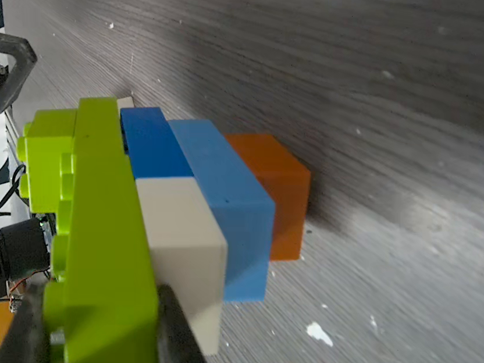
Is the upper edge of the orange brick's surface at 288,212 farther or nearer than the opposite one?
nearer
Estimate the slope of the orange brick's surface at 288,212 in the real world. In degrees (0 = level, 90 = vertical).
69°
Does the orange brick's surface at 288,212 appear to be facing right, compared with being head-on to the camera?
yes
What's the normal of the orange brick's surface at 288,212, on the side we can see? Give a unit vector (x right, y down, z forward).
x=0.34, y=0.48, z=-0.81
